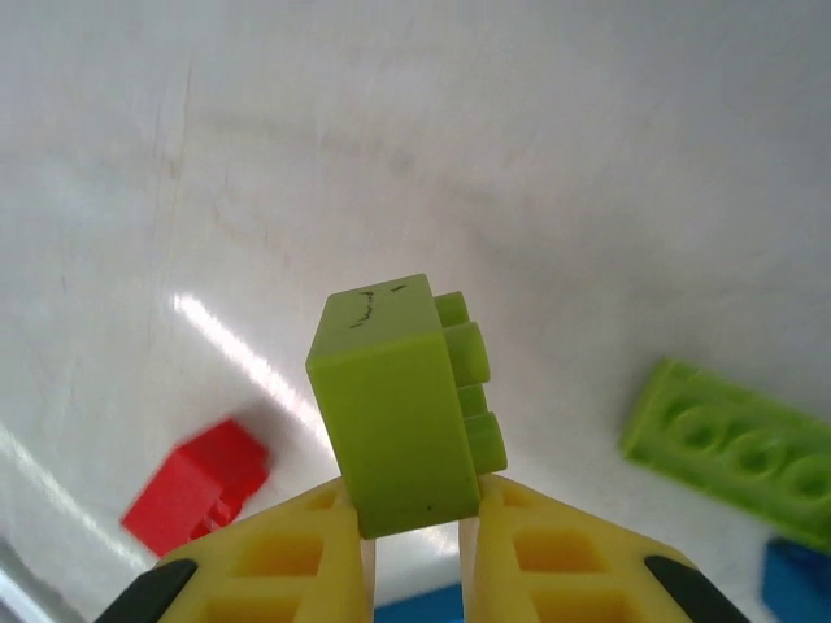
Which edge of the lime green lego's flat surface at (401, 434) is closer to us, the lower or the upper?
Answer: upper
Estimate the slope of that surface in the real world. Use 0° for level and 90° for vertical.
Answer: 20 degrees
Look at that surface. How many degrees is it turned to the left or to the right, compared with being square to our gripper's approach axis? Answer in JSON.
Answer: {"direction": "right", "degrees": 3}
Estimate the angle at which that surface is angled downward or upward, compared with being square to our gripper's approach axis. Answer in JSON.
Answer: {"direction": "up", "degrees": 6}
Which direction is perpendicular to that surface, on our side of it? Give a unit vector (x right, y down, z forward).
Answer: (0.06, 0.35, -0.94)
